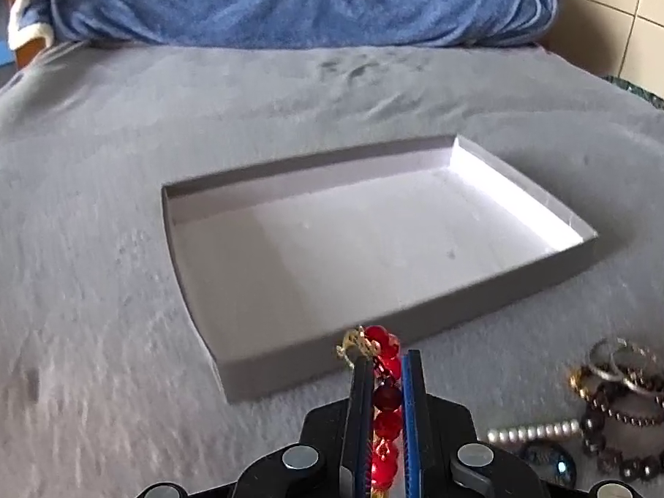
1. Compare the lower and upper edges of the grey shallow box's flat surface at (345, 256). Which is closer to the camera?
The lower edge
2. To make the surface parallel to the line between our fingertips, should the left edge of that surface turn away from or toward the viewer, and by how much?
Turn it 6 degrees away from the viewer
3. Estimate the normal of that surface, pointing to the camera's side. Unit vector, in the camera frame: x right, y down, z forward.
(0.03, -0.78, -0.62)
